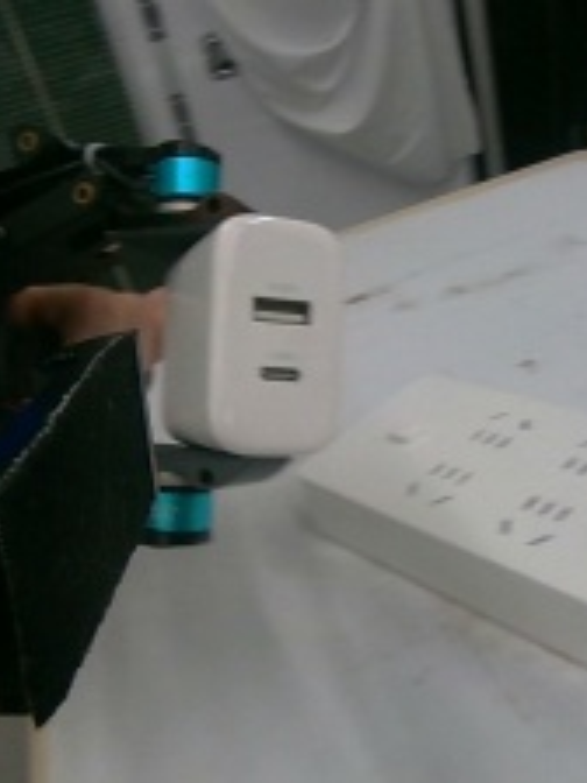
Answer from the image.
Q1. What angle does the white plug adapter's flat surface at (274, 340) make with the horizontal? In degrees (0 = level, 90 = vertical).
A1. 66 degrees

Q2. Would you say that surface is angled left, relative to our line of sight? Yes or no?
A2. No

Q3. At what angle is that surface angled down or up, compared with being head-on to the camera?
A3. 6 degrees up

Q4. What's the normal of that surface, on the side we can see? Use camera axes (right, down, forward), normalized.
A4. x=0.27, y=-0.04, z=-0.96

